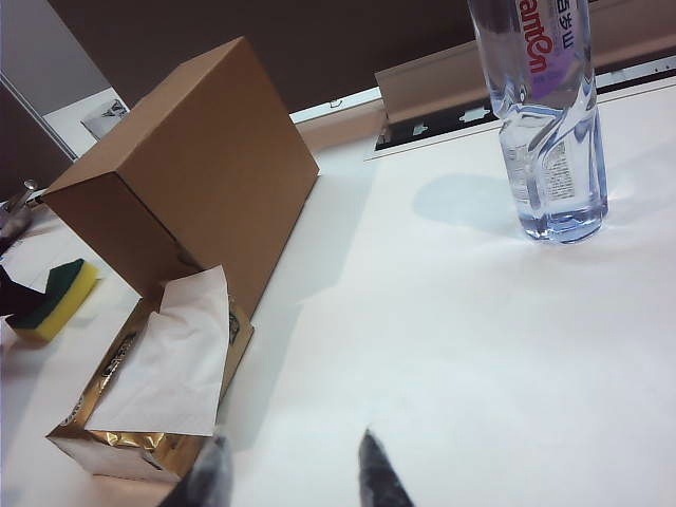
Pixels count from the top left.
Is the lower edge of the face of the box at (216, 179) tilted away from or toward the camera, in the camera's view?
toward
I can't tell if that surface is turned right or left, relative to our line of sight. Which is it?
right
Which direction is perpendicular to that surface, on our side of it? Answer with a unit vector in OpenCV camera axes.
x=0.87, y=-0.13, z=-0.47
